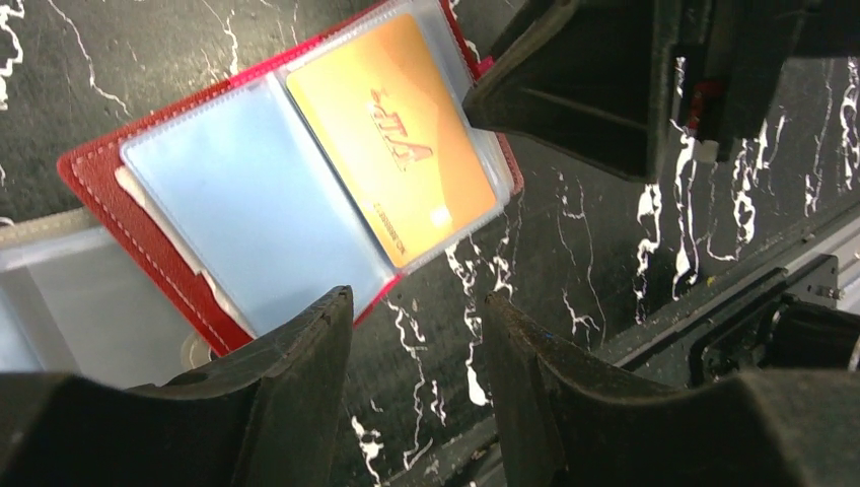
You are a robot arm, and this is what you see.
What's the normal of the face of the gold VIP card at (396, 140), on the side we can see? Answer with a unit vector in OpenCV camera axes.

x=0.41, y=0.18, z=-0.89

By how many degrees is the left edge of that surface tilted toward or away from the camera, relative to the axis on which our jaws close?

Toward by 23 deg.

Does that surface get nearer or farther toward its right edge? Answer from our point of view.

Farther.

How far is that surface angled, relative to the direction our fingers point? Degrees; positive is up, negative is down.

38

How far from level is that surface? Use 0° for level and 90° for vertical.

4 deg.

